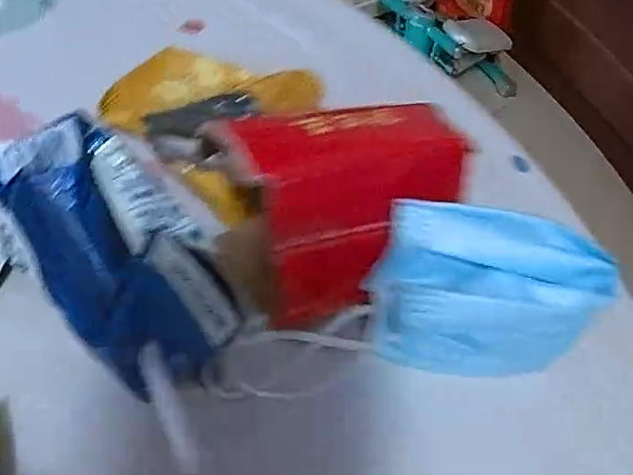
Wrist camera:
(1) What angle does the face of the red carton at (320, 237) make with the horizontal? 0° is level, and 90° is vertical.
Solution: 68 deg
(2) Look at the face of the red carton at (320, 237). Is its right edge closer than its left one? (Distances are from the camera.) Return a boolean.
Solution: false
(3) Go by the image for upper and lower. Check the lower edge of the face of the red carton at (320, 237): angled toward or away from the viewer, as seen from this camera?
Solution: away
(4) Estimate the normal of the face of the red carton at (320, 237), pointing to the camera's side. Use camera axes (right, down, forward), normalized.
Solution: [0.32, 0.50, -0.81]
